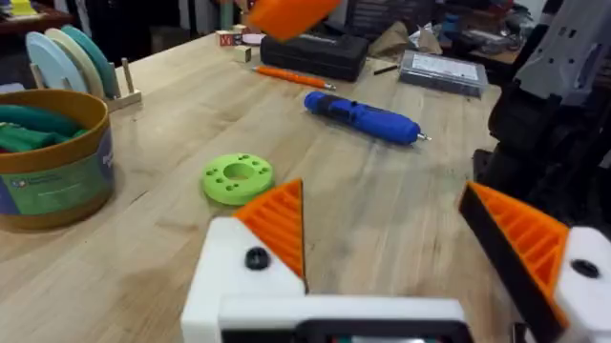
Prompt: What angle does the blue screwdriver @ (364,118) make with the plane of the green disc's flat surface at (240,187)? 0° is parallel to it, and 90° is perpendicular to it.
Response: 1 degree.

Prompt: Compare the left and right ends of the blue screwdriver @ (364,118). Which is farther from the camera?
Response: Left.

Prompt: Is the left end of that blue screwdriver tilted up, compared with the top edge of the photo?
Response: Yes.

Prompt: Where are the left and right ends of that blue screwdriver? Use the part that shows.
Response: (305,96) and (425,140)

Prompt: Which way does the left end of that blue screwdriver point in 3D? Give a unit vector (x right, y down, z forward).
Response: [-0.82, -0.39, 0.42]

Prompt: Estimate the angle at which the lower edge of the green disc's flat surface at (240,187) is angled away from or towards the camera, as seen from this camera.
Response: Towards by 51 degrees.

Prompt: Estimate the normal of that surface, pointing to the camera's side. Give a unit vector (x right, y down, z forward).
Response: [0.10, -0.81, -0.58]

